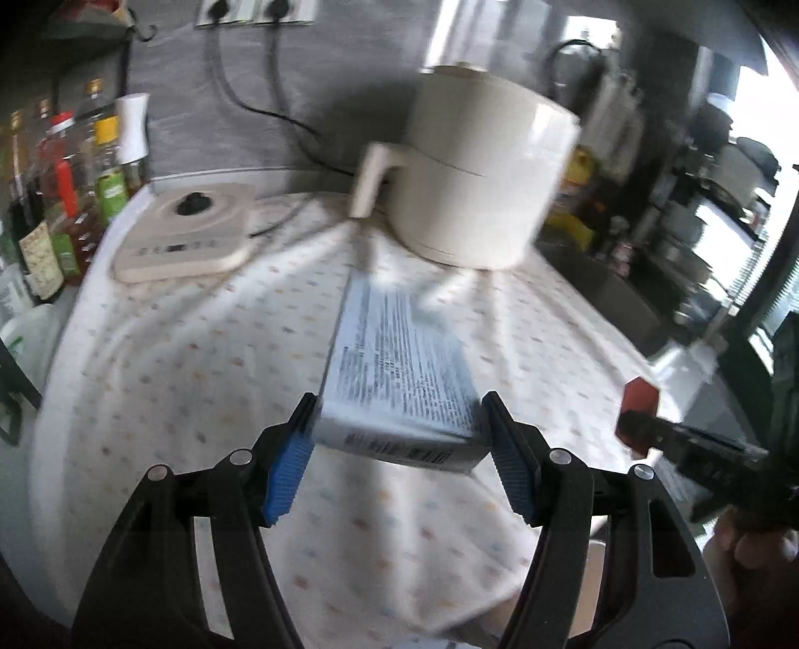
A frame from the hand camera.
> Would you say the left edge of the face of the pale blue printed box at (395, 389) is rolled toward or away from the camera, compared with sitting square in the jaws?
toward
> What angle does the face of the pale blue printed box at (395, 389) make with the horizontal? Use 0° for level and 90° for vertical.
8 degrees
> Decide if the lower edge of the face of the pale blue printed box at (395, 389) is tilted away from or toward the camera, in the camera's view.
toward
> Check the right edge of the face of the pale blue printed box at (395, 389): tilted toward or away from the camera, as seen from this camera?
away
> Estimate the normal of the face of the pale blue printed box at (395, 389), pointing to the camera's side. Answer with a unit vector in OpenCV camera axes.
x=0.31, y=-0.76, z=-0.58
